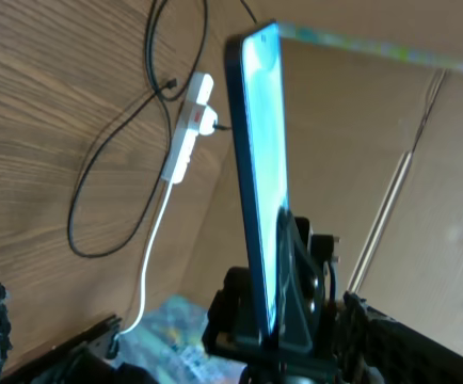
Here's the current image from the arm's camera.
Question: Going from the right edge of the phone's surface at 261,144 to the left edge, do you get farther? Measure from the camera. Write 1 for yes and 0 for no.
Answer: 0

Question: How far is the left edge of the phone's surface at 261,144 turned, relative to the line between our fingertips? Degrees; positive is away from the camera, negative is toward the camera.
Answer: -61

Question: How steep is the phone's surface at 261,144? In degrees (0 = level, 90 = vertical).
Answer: 18 degrees

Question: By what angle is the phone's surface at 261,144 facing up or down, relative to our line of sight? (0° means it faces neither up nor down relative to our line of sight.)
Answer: 0 degrees

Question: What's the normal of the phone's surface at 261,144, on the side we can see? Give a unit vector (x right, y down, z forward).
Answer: x=0.94, y=0.05, z=-0.35

